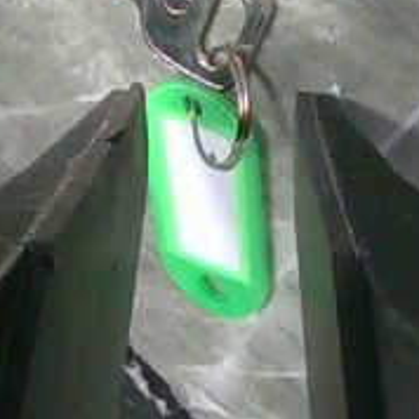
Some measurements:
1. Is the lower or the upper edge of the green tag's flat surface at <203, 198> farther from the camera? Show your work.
Normal (right, down, forward): x=-0.55, y=0.56, z=-0.62
Result: The lower edge.
